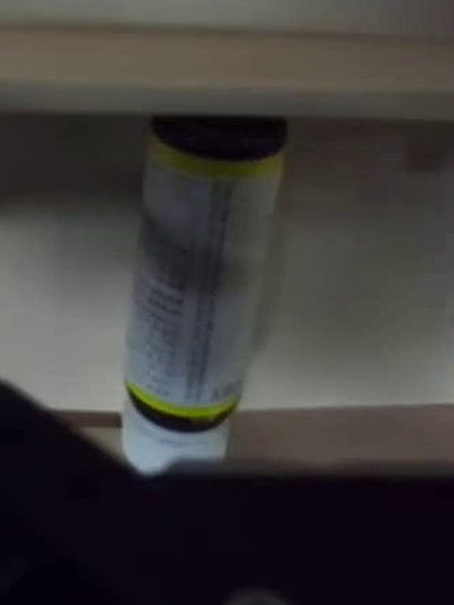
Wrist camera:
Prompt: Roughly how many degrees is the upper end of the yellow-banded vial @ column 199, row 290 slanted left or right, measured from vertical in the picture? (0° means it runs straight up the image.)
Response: 10° right

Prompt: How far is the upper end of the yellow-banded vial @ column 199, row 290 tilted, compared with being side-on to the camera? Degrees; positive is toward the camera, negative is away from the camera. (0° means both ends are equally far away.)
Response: 35

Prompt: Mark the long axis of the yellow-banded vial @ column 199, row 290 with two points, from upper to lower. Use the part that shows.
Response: column 230, row 110 and column 166, row 477

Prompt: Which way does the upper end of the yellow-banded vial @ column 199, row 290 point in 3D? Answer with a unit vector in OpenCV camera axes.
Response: (0.17, -0.81, -0.56)

